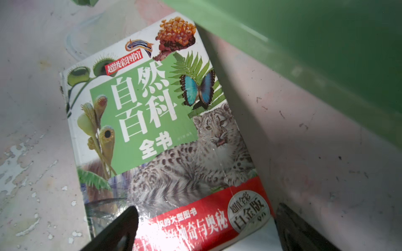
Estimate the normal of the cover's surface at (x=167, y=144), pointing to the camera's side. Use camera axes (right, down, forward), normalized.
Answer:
(-0.16, -0.17, -0.97)
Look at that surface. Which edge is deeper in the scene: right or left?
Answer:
left
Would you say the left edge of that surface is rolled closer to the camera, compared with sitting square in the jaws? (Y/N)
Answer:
N
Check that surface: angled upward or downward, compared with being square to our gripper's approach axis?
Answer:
up
